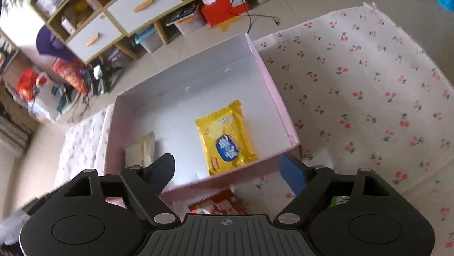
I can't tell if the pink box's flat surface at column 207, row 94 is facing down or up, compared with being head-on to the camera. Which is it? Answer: up
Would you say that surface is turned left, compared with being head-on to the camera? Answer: yes
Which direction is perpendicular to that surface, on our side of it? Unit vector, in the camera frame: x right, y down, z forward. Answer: [-0.37, -0.45, -0.81]
